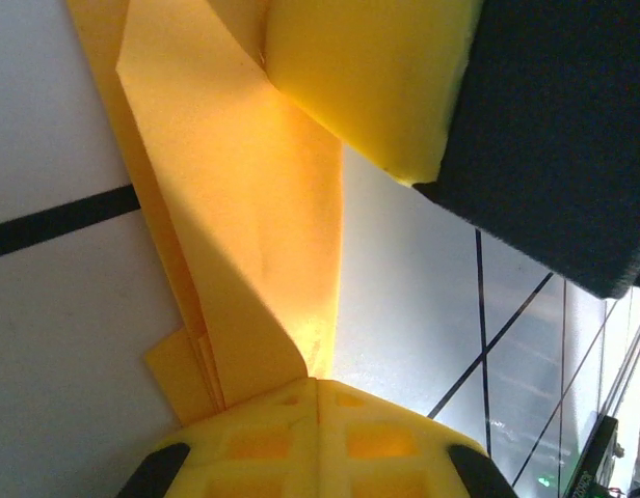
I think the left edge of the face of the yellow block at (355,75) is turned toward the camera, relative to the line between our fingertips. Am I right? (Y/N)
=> N
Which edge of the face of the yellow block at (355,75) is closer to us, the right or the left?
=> right
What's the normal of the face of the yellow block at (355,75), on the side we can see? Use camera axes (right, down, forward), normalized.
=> [-0.73, 0.22, -0.64]
